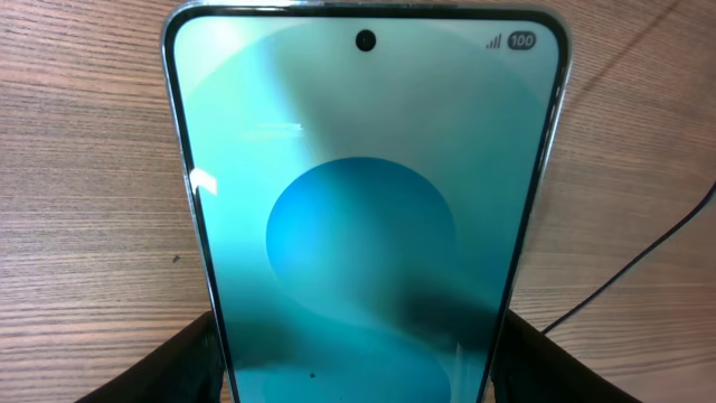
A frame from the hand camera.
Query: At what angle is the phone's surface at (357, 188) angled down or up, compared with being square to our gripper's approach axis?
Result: Up by 3 degrees.
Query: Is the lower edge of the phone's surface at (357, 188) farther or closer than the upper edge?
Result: Farther.
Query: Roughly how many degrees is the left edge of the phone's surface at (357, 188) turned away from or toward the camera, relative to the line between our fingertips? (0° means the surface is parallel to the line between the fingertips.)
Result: Toward by 1 degree.
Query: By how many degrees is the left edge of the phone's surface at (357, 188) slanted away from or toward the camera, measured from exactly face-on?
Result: 0 degrees.
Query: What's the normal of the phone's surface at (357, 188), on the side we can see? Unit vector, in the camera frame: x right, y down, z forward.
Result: x=0.00, y=0.39, z=-0.92
